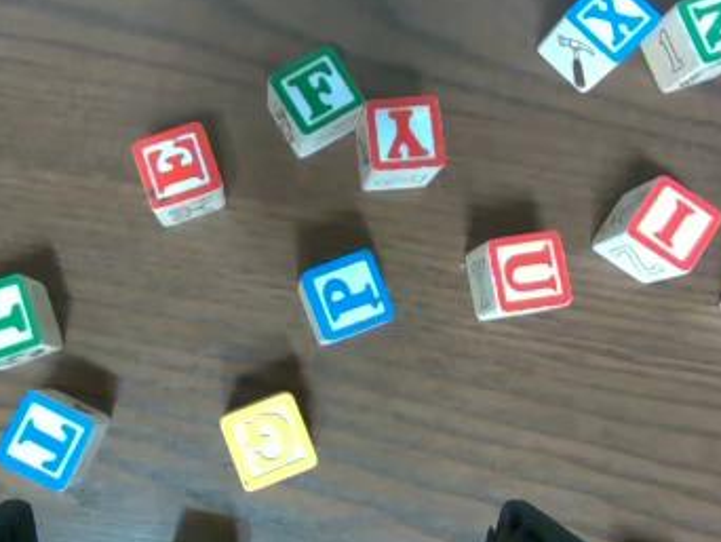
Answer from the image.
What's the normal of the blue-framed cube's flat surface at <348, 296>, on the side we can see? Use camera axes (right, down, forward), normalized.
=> [0.13, -0.14, -0.98]
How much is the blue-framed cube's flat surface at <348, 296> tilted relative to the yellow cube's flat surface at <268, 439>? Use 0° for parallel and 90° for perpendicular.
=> 2°
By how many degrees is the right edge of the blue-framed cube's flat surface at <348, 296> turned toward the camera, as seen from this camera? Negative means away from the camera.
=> -7
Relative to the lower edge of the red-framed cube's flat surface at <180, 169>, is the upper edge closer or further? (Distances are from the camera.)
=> further
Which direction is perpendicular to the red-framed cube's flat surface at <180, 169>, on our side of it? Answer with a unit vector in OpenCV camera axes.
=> [0.11, -0.14, -0.98]
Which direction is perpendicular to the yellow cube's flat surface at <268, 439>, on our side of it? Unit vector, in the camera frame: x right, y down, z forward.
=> [0.14, -0.12, -0.98]
